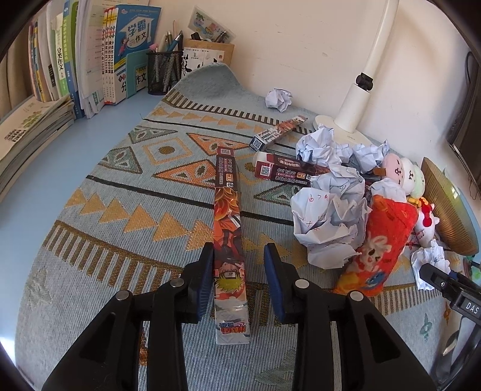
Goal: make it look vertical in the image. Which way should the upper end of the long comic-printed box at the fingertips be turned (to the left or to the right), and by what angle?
turn it right by 2°

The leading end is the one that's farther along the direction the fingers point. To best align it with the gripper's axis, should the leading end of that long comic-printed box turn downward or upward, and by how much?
turn it down by 33°

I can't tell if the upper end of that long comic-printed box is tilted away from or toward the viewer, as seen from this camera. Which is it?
away

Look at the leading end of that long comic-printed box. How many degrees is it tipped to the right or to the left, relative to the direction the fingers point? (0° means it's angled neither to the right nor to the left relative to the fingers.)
left by 3°

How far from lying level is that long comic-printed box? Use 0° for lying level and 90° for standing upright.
2°

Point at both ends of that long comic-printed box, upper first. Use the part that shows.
(226, 147) and (232, 344)

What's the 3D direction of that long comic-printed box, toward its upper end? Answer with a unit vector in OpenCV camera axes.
x=-0.06, y=-0.73, z=0.68

